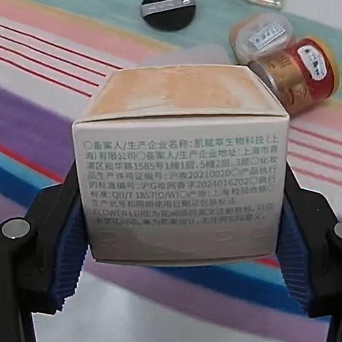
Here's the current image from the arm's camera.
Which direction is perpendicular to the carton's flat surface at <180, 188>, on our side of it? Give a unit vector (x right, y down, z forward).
(-0.01, 0.42, -0.91)
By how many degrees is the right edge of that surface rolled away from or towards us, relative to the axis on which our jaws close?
0 degrees
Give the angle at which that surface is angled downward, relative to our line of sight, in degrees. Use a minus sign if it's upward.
28
